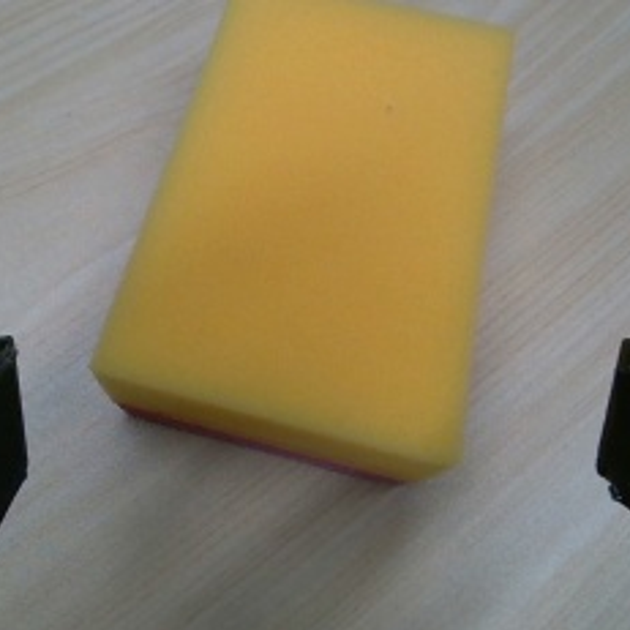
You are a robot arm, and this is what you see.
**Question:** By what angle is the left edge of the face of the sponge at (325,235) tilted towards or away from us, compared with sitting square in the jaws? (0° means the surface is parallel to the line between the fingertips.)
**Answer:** towards us by 1°

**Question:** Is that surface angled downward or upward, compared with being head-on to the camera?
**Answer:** upward

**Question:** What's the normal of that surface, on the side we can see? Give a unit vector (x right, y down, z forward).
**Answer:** x=0.11, y=-0.38, z=-0.92

